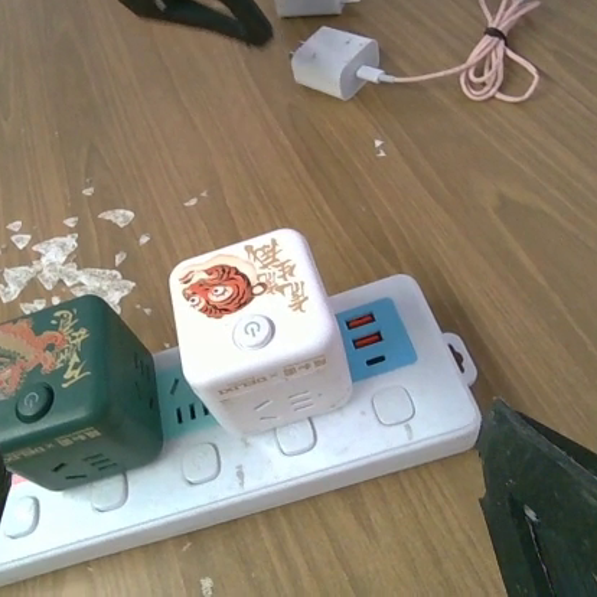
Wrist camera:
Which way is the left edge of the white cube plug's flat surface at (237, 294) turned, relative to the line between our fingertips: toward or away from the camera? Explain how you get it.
Normal (right, down, forward): (-0.16, -0.50, -0.85)
Line between the fingertips: (1.00, -0.01, 0.10)
Result: away

